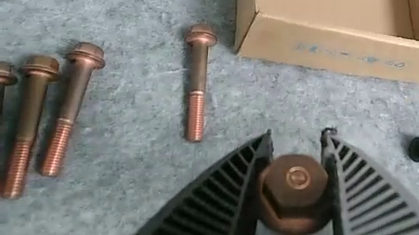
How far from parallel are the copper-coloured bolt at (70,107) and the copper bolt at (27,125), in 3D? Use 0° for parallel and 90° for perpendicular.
6 degrees
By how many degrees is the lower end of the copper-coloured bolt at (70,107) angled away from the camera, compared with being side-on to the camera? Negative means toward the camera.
-14
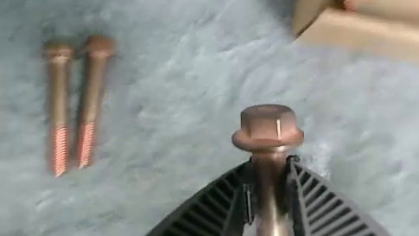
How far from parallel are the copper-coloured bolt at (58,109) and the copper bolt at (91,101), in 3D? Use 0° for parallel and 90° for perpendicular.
8 degrees
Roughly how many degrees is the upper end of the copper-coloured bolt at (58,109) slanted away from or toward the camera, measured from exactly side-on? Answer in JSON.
{"direction": "toward", "degrees": 2}
